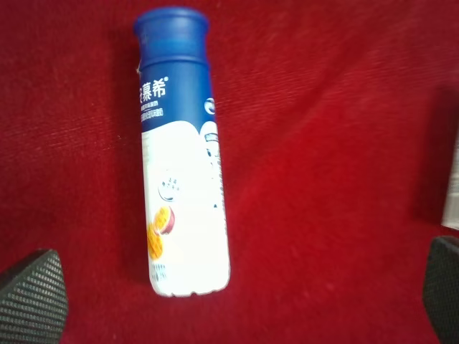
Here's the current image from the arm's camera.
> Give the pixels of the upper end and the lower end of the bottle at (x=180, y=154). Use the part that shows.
(x=169, y=7) and (x=189, y=295)
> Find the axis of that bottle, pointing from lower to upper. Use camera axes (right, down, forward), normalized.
(-0.08, -0.99, 0.12)
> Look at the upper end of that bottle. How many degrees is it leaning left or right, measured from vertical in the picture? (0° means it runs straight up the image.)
left by 4 degrees
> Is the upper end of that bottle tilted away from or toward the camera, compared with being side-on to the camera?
away
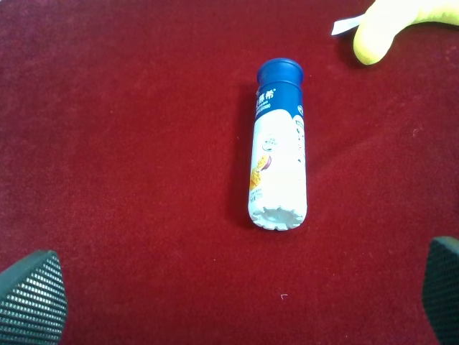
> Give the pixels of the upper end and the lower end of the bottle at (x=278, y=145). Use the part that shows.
(x=281, y=58) and (x=275, y=229)
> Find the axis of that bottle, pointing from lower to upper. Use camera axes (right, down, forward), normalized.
(0.09, -0.81, 0.58)
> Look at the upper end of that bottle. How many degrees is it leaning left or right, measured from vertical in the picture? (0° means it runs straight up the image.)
right by 2 degrees
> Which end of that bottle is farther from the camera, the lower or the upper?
upper
